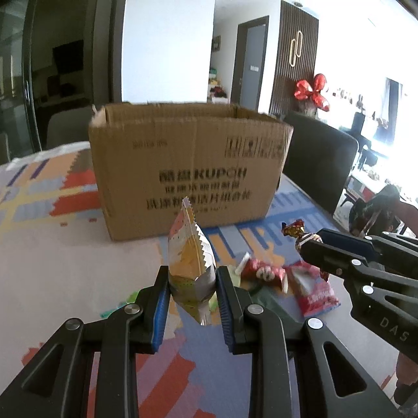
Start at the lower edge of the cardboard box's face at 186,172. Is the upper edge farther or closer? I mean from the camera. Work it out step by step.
Normal (right, down, forward): [0.33, 0.61, -0.72]
Result: closer

